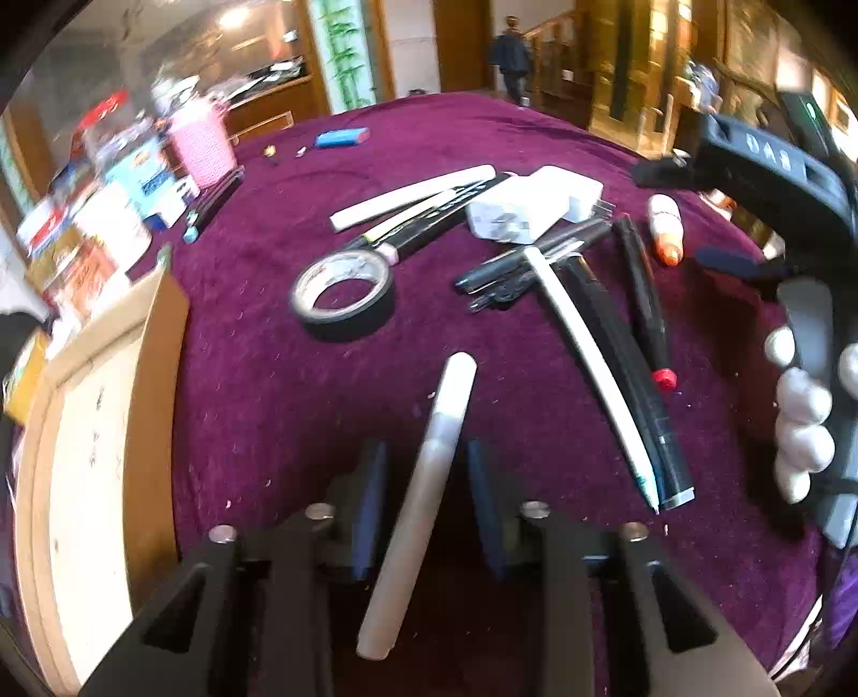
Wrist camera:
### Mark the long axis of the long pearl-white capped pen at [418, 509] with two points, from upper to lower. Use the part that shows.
[462, 351] and [369, 660]

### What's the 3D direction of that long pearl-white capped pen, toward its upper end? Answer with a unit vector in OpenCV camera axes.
[0.26, -0.73, 0.63]

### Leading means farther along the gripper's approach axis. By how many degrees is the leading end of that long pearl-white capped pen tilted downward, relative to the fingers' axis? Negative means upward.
-36

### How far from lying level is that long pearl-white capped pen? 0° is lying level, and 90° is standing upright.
5 deg

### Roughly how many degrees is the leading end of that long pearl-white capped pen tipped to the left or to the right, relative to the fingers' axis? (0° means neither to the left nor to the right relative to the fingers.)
to the right by 19 deg

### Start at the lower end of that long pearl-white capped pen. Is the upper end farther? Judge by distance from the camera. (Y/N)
Y

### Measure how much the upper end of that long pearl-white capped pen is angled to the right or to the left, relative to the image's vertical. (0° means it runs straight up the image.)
to the right by 17 deg

